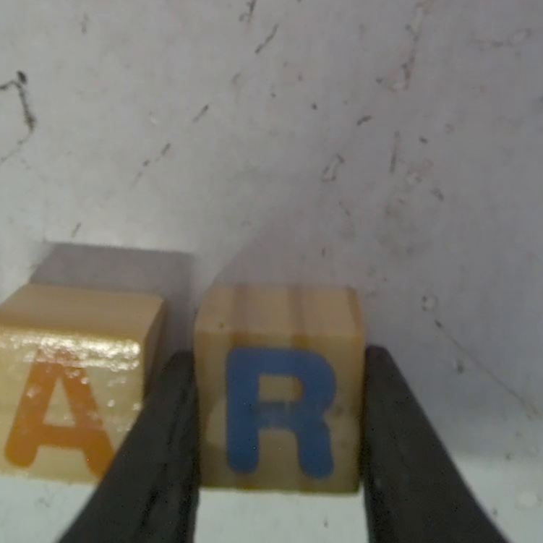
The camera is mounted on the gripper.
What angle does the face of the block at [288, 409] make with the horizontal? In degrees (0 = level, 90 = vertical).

5°

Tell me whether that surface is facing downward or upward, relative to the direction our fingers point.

up

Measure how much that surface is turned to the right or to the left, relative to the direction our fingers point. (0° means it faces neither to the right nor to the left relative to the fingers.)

left by 4°

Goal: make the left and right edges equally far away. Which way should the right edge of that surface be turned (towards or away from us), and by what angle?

turn it away from us by 3°

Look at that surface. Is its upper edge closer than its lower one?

yes

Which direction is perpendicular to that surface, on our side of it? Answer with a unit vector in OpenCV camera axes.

[-0.07, 0.37, -0.93]

